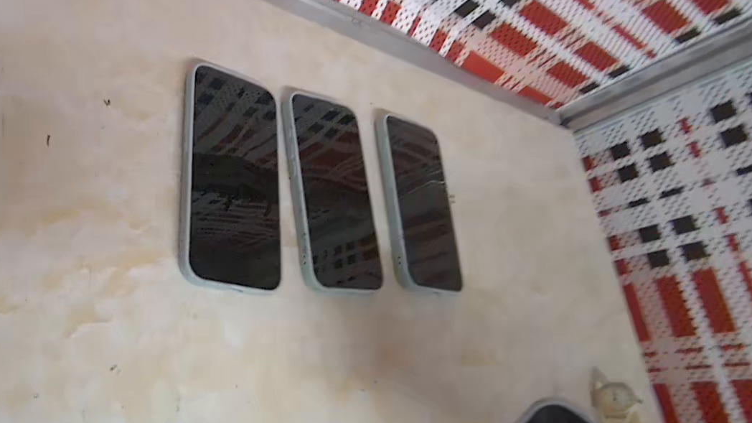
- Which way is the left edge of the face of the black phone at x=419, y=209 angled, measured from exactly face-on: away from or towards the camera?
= Towards the camera
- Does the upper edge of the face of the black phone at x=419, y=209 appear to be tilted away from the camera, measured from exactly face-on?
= Yep
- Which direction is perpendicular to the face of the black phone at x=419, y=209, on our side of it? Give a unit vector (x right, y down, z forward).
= [0.72, -0.31, -0.62]
